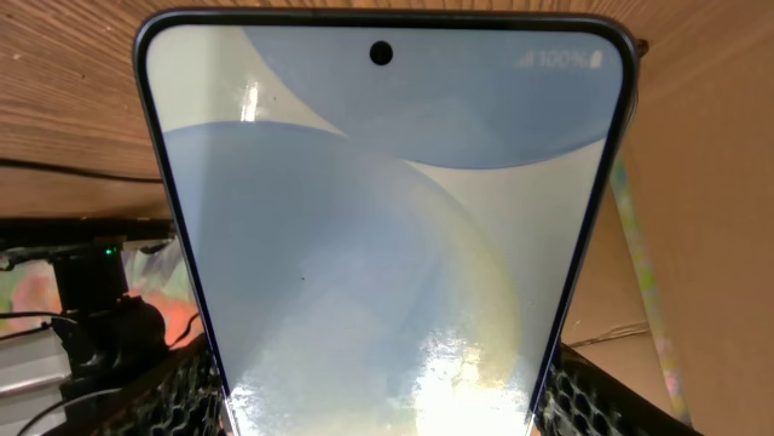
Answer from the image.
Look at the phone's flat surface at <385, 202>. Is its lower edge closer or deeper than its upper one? deeper
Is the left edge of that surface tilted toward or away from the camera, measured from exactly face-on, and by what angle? away from the camera by 1°
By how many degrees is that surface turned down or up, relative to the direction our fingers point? 0°
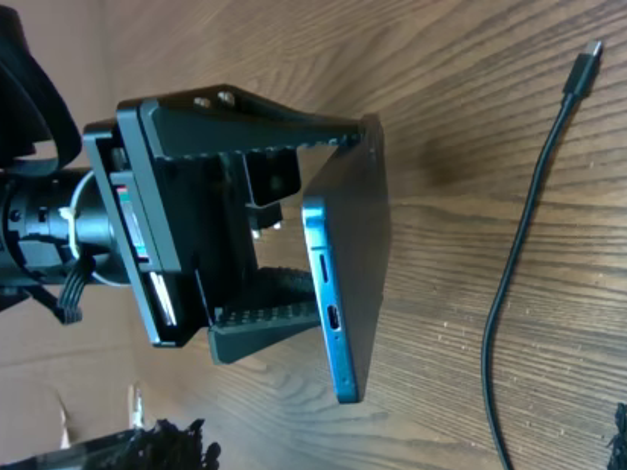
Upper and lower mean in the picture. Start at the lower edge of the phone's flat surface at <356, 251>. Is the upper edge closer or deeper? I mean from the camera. deeper
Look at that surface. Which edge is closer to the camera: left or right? the left edge
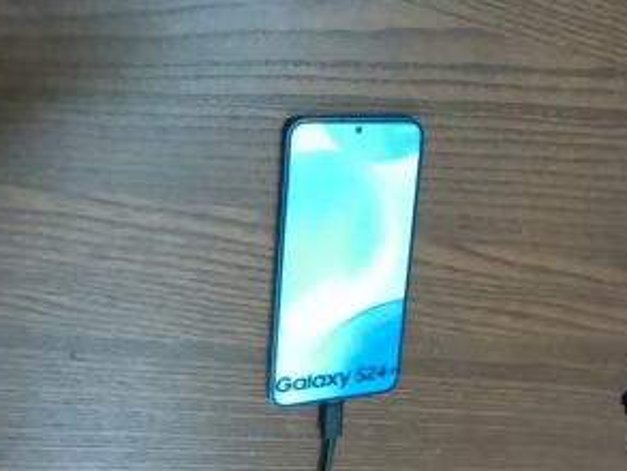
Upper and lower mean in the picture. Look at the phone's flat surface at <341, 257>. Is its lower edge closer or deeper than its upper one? deeper
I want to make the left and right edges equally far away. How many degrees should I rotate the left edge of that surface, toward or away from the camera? turn it away from the camera by 22°
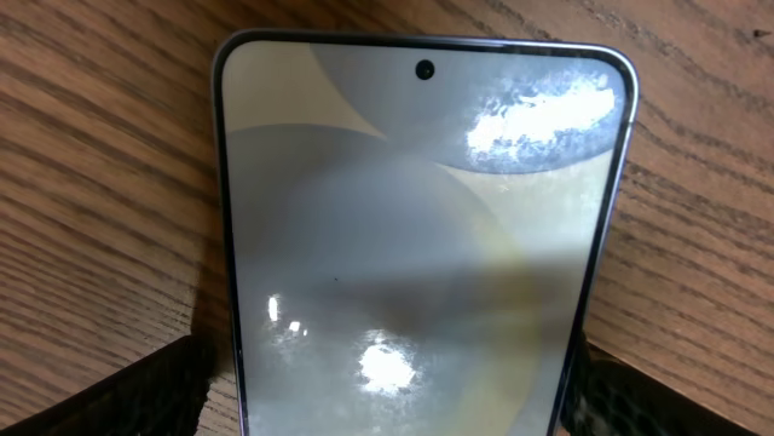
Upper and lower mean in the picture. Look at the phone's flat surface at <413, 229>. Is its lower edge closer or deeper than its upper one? deeper
